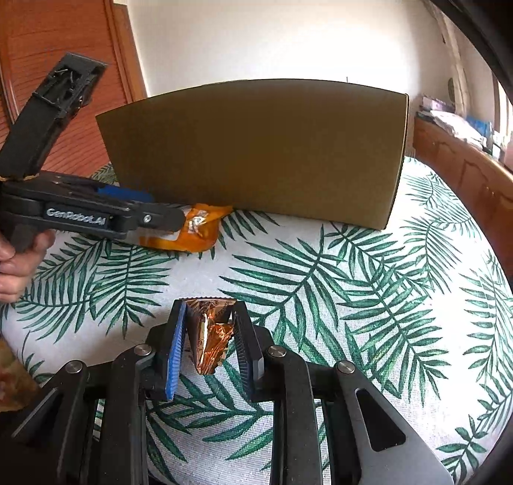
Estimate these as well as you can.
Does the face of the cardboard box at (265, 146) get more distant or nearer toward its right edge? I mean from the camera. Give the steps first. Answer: Normal (right, down, forward): x=-0.27, y=0.67, z=-0.70
Result: Nearer
